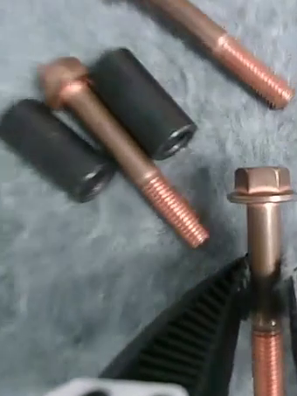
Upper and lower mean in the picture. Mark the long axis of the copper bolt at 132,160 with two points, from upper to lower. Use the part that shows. 47,63 and 204,241
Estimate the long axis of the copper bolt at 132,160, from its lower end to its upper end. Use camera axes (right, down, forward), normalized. x=-0.64, y=-0.76, z=0.06
